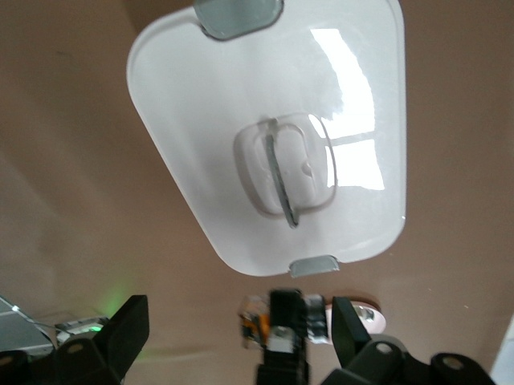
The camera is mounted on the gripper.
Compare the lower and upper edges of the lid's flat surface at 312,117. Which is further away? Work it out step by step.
Normal (right, down, forward): x=-0.02, y=0.63, z=-0.78
Result: the lower edge

